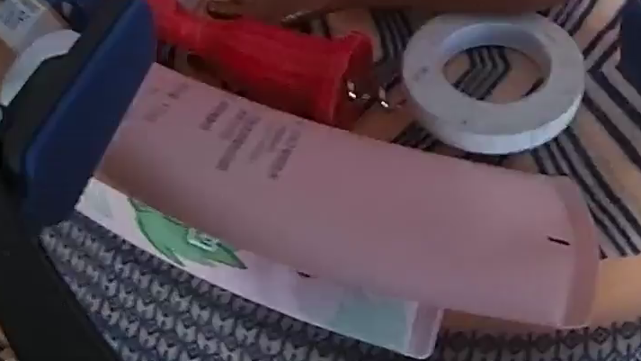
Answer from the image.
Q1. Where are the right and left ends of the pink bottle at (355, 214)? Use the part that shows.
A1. (602, 263) and (122, 117)

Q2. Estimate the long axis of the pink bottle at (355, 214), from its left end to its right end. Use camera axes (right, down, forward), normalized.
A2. [0.93, 0.33, -0.16]

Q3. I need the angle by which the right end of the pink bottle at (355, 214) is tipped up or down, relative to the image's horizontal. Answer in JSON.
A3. {"direction": "down", "degrees": 17}

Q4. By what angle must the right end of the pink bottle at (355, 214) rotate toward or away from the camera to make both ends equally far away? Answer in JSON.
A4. {"turn": "away", "degrees": 6}

